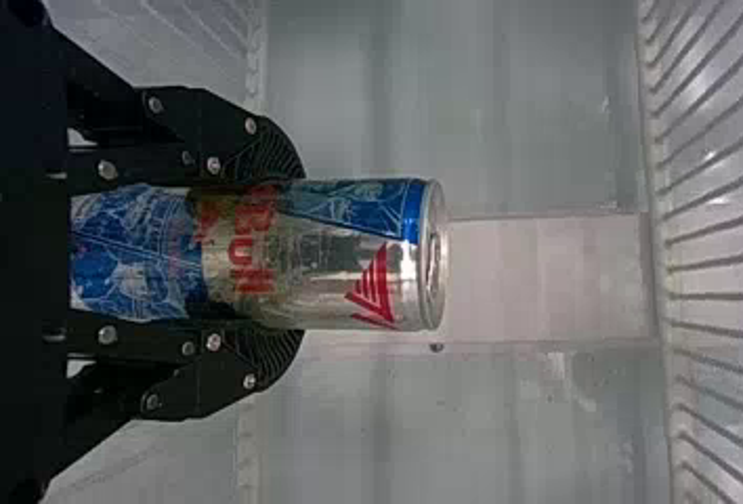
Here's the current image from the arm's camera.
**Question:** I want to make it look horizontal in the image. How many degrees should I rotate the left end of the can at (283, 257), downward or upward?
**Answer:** 0 degrees

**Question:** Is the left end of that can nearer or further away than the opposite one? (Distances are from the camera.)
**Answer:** Further away

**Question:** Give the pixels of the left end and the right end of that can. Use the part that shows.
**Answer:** (71, 256) and (448, 258)

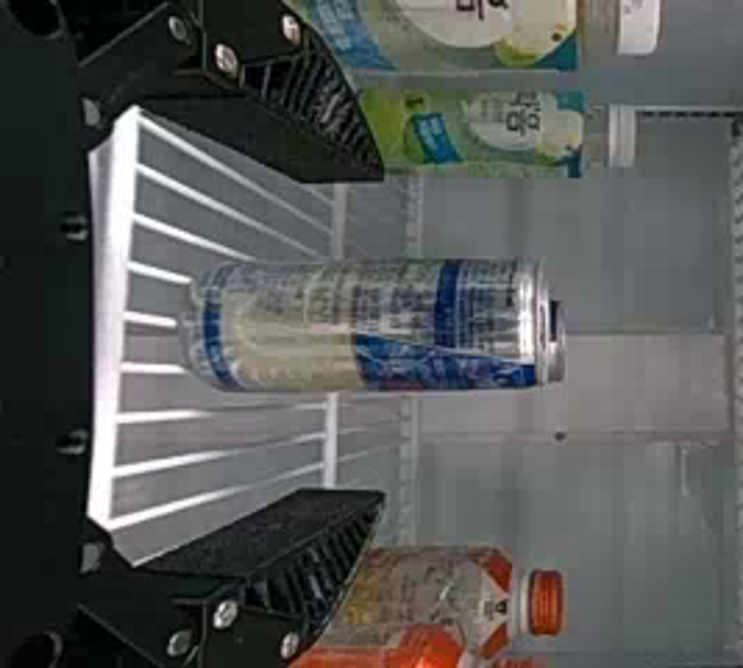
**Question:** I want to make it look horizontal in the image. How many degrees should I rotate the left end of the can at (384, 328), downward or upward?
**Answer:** Turn it 3 degrees up

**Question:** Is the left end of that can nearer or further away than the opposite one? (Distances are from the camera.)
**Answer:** Further away

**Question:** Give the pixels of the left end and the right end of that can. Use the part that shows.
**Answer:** (180, 340) and (554, 318)

